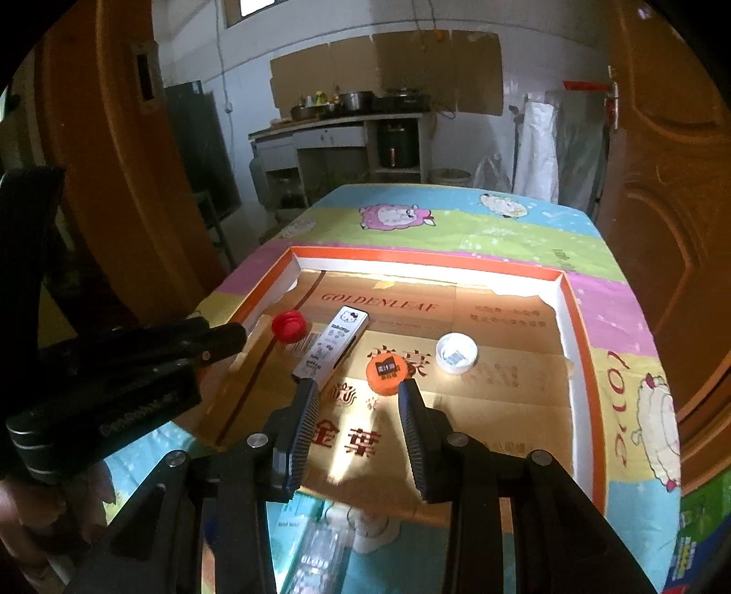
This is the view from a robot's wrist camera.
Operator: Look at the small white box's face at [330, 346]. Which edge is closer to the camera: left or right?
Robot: Right
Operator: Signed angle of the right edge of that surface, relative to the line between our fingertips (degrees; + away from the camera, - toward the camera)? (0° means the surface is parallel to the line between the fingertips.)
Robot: -8
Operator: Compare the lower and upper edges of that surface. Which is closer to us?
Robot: Lower
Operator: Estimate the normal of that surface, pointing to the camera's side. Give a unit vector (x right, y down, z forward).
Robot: (-0.12, -0.72, -0.68)
